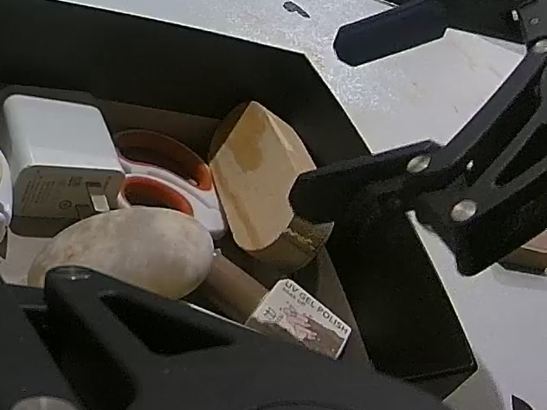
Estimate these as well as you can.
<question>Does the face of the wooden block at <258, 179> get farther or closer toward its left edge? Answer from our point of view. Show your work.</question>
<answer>Normal (right, down, forward): x=-0.65, y=-0.40, z=-0.65
Result: farther</answer>
